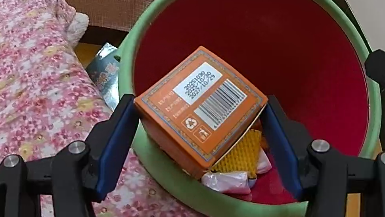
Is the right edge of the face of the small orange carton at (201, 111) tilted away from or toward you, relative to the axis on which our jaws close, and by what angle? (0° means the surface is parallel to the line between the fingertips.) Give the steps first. Normal (right, down, forward): (0.07, -0.34, -0.94)
Line between the fingertips: (1.00, 0.01, -0.03)
Result: away by 5 deg
